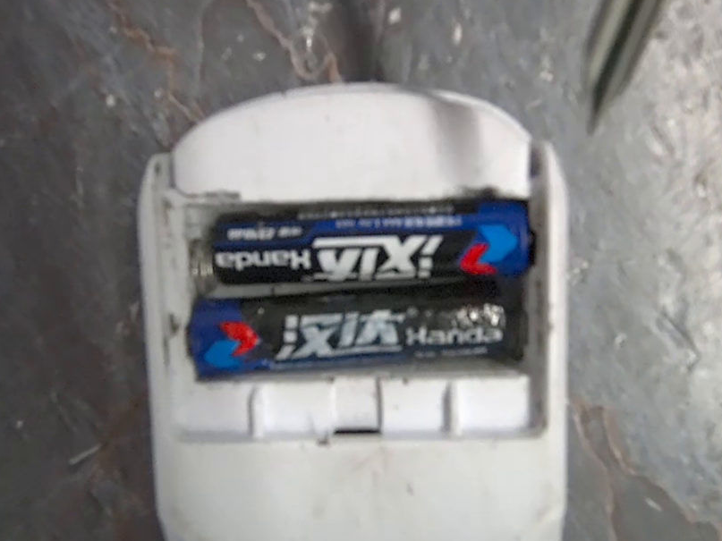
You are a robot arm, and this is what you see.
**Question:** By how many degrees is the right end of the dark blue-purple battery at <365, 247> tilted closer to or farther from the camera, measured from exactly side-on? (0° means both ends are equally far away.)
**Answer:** 2° closer to the camera.

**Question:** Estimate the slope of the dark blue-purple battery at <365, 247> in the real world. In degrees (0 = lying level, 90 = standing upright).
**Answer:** 2°.

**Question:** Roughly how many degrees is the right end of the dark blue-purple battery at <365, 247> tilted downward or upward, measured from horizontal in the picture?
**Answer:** 2° upward.

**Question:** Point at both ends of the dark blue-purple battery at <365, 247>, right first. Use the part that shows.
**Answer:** <531, 240> and <199, 253>

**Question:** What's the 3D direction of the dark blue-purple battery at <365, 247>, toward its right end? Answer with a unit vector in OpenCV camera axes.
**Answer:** (1.00, -0.04, -0.04)

